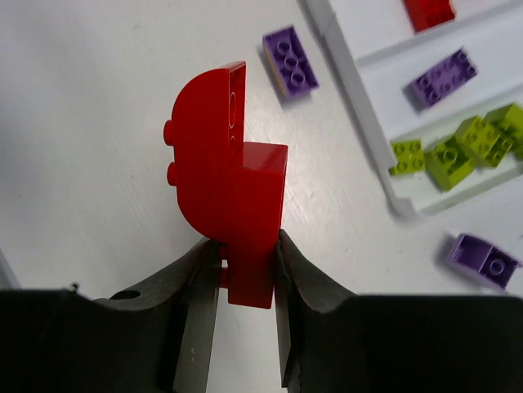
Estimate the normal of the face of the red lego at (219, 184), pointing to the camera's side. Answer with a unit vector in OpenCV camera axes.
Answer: (-0.13, 0.41, -0.90)
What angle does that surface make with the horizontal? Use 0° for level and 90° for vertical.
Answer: 29 deg
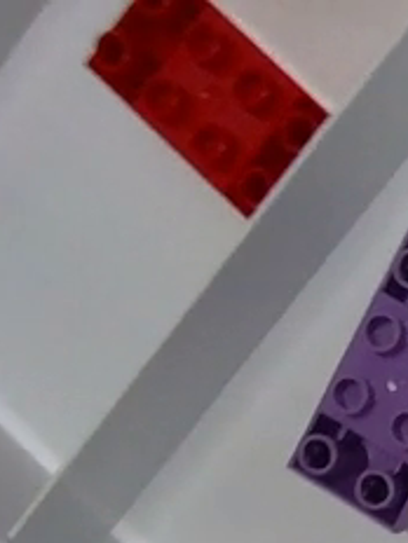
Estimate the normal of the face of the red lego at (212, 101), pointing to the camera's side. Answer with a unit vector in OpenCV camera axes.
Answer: (-0.61, -0.12, -0.78)
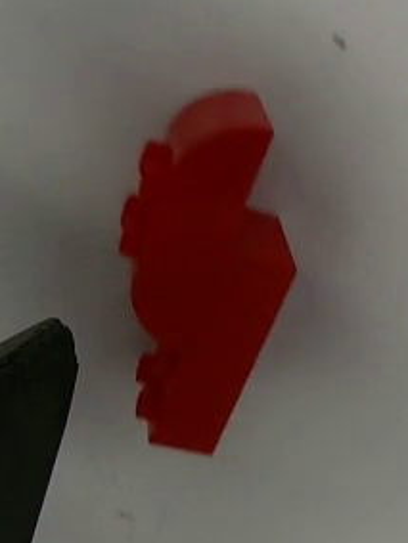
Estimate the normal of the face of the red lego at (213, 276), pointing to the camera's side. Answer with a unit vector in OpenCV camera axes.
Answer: (0.07, 0.47, -0.88)
